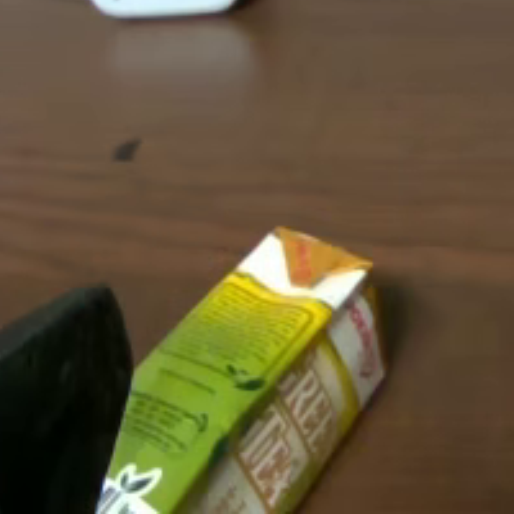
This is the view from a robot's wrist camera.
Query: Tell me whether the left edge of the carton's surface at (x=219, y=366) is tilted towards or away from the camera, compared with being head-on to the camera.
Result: Away from the camera.
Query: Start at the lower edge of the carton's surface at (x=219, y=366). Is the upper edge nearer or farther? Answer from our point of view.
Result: Farther.
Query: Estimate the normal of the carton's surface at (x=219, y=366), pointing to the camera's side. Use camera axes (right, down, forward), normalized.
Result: x=-0.12, y=-0.73, z=-0.68
